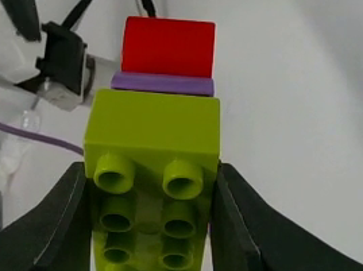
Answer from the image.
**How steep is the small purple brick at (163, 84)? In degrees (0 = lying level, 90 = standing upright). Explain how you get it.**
Ends: right (214, 88); left (111, 80)
Axis, left to right (right, down, forward): (1.00, 0.08, -0.04)
Up: (-0.83, -0.20, -0.53)
Result: 55 degrees

